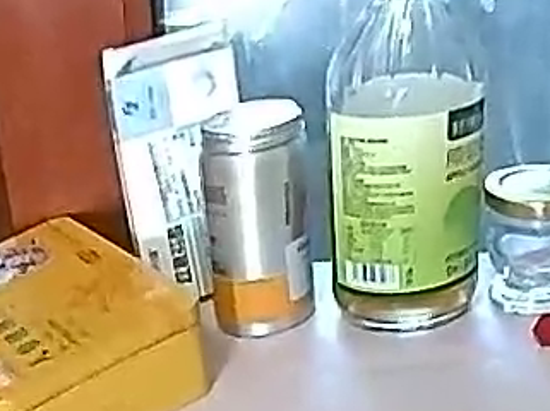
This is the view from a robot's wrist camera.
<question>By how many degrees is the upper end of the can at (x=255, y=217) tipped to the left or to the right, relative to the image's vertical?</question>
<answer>Left by 4 deg.</answer>
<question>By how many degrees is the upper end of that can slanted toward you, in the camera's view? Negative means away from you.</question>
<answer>19</answer>
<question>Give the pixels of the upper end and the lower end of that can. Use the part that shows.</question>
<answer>(x=249, y=100) and (x=264, y=335)</answer>
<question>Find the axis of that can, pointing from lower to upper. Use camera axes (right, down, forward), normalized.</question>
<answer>(-0.10, -0.94, -0.31)</answer>
